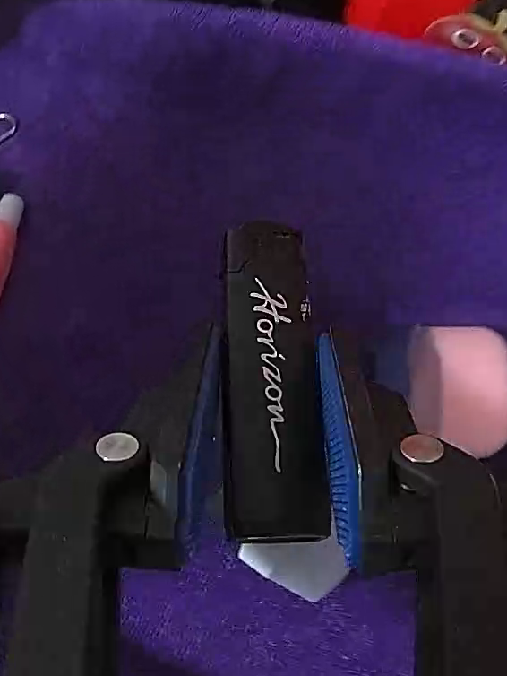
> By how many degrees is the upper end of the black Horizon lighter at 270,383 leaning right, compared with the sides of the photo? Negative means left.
-4
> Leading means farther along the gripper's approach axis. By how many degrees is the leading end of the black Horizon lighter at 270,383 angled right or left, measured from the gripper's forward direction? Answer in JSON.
{"direction": "left", "degrees": 4}
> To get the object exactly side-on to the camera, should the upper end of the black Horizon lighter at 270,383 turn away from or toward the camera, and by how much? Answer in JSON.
{"turn": "toward", "degrees": 27}
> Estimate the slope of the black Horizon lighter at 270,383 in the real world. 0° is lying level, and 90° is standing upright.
11 degrees
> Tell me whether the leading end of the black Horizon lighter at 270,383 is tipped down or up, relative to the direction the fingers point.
up
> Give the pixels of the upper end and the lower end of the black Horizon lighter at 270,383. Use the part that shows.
259,221 and 282,542
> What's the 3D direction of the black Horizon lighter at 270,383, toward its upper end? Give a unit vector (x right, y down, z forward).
(-0.05, -0.87, 0.49)
